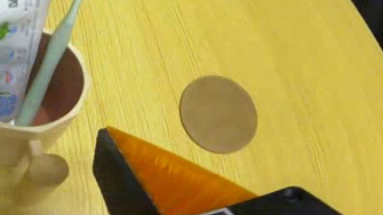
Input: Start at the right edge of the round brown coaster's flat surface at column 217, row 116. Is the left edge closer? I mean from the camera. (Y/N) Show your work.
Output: Normal (right, down, forward): [0.50, -0.39, -0.78]
Result: Y
